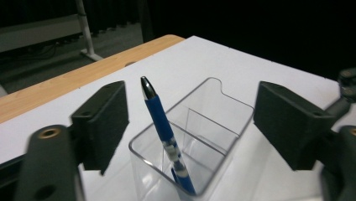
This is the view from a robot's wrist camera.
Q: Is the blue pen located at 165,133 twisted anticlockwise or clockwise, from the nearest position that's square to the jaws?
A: Anticlockwise.
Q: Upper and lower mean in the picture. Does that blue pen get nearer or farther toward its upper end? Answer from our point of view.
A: Nearer.
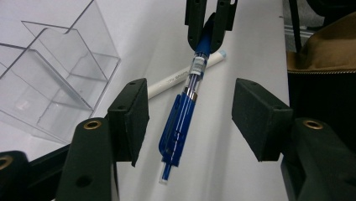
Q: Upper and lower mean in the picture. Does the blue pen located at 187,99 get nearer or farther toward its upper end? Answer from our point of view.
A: Farther.
